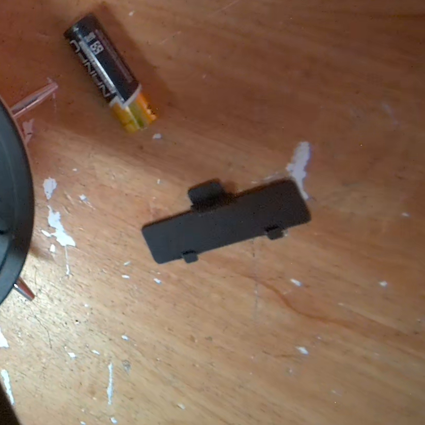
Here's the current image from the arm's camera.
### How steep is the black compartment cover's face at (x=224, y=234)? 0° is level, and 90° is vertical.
1 degree

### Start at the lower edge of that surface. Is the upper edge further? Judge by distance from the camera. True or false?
False

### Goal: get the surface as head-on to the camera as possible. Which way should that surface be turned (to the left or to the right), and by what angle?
Turn it to the left by 20 degrees

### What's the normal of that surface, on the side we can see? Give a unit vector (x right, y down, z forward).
(0.32, 0.31, -0.90)

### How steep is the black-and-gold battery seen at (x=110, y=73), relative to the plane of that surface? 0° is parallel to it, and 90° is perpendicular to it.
0 degrees

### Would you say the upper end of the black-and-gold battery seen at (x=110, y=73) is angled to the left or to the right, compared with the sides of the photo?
To the left

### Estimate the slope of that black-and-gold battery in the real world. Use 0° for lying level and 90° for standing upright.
1 degree

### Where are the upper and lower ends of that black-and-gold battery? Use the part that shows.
(x=78, y=19) and (x=143, y=128)

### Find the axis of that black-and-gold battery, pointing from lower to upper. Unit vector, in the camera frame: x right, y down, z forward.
(-0.39, -0.82, -0.42)

